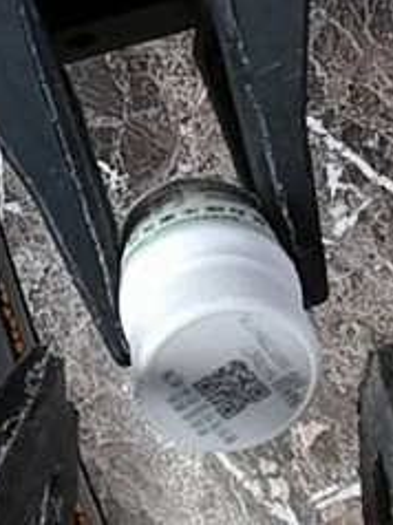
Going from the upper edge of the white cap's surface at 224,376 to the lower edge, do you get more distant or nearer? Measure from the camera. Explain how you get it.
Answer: Normal (right, down, forward): (0.07, 0.46, -0.89)
Result: more distant
